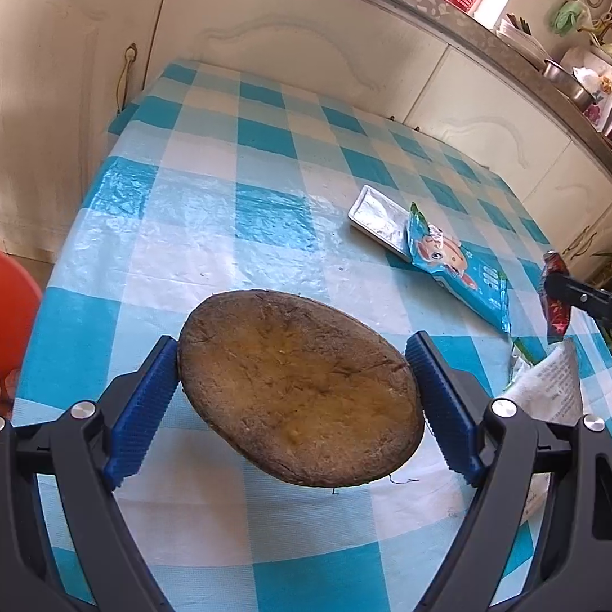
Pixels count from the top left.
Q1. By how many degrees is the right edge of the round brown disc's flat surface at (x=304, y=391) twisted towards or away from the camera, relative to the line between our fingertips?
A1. 2 degrees away

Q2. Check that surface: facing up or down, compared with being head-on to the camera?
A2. up

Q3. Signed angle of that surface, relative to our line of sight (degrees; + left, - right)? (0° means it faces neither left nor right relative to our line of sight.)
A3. -5

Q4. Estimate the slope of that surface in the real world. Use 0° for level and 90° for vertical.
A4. 19 degrees

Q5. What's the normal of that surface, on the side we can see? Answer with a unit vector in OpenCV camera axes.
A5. (0.08, -0.51, -0.86)

